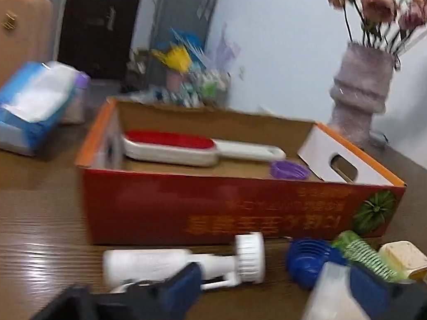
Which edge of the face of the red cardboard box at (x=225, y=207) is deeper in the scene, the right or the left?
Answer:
Right.
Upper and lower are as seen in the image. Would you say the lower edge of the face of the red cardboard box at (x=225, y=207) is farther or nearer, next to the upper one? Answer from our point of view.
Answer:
Farther.
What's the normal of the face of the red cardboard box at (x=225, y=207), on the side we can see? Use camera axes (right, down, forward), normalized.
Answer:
x=0.18, y=0.44, z=-0.88
